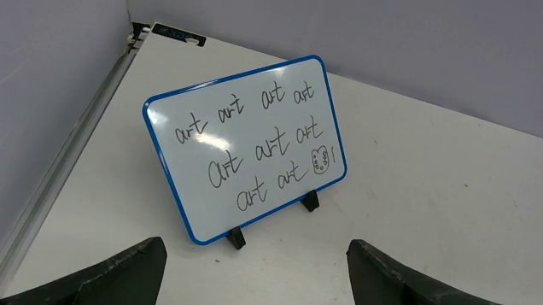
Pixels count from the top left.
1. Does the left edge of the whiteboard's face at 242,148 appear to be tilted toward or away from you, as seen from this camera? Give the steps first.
Normal (right, down, forward): x=0.49, y=0.00, z=-0.87
Result: Toward me
